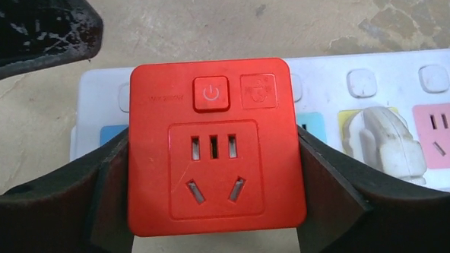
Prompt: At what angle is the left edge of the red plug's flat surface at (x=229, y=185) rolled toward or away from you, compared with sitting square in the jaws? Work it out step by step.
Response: Normal (right, down, forward): (0.02, -0.17, -0.99)
Line between the fingertips: (1.00, 0.00, 0.02)
Result: 0°.

